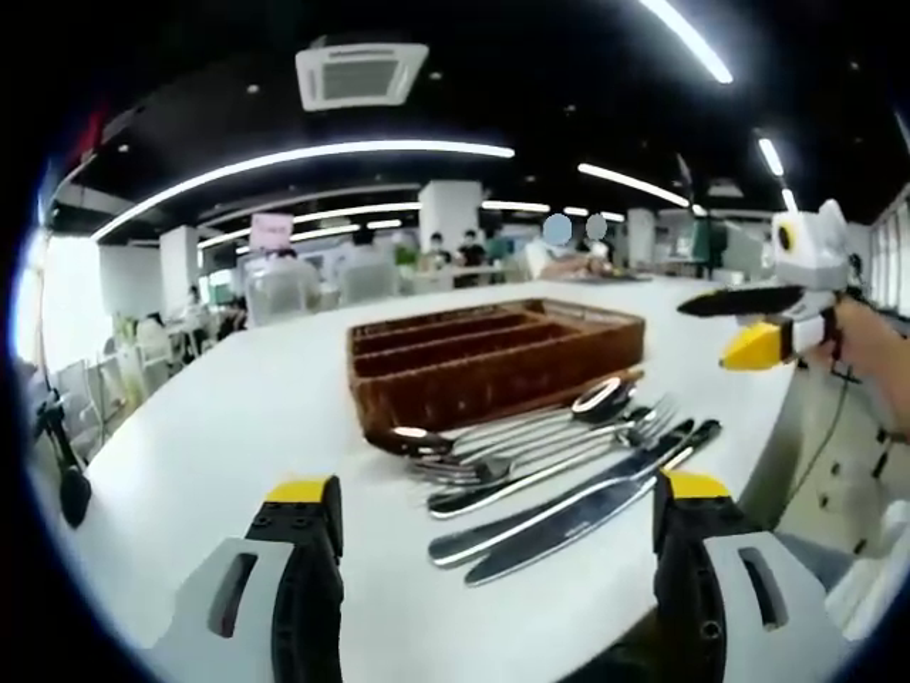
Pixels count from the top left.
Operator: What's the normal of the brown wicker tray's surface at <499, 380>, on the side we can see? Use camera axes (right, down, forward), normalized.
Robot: x=0.34, y=0.11, z=-0.93
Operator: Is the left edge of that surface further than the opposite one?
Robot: no
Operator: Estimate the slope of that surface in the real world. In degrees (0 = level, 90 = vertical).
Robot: 83 degrees
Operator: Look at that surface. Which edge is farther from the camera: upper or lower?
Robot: the lower edge
